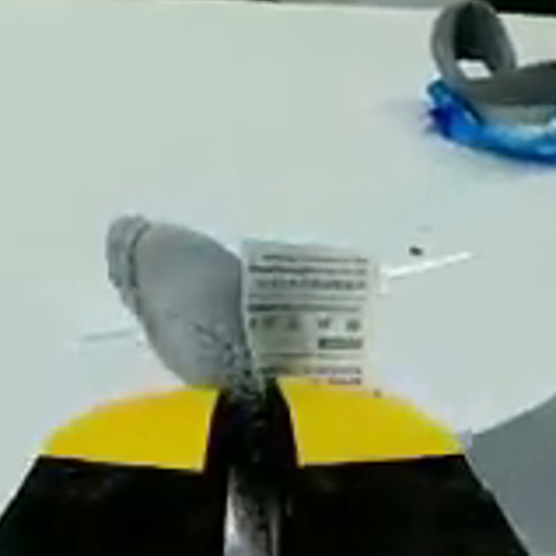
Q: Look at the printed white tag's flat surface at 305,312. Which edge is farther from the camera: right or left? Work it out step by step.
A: Normal (right, down, forward): x=0.14, y=-0.28, z=-0.95
Result: right
